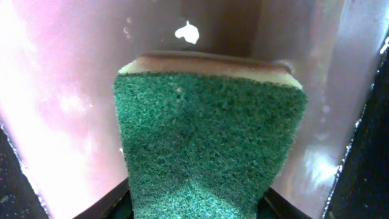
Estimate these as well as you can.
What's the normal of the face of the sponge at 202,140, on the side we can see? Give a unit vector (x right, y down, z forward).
[-0.08, 0.43, -0.90]

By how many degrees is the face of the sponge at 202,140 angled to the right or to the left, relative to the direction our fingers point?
5° left.

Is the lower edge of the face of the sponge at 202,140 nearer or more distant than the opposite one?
More distant.

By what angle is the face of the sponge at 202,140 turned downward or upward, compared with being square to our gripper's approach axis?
1° down.

